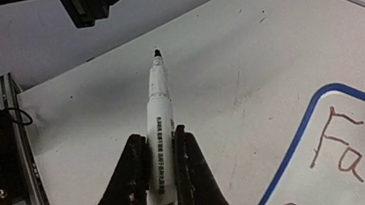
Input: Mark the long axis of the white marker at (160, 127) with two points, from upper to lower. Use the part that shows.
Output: (156, 49) and (164, 204)
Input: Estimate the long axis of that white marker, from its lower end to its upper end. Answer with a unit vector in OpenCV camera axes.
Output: [-0.10, -0.68, 0.73]
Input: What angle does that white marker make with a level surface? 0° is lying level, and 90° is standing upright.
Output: 5 degrees.
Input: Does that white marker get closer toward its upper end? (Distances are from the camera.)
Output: No.
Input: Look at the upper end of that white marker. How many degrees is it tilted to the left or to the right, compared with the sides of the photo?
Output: Left by 3 degrees.
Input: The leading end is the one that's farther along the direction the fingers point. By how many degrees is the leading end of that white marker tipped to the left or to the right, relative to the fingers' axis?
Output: Left by 2 degrees.
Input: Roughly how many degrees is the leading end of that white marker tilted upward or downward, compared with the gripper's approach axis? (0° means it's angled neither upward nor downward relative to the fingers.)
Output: Down by 4 degrees.
